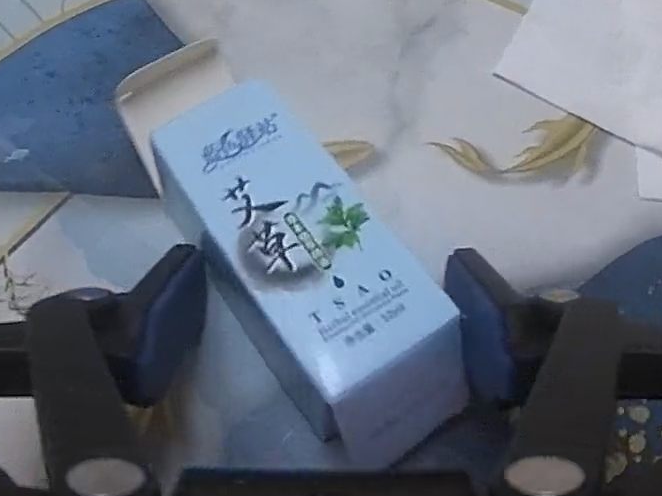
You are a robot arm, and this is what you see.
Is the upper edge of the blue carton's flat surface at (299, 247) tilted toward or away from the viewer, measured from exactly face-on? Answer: away
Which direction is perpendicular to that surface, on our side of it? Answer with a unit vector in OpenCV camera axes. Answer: [-0.03, -0.46, -0.89]
